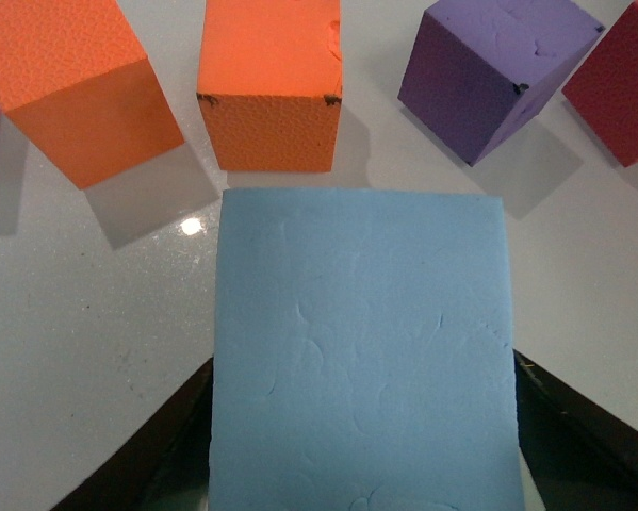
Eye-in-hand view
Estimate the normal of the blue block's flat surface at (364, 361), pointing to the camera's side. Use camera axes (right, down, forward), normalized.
(0.05, -0.32, -0.94)
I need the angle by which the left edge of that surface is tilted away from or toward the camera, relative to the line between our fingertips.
toward by 1°
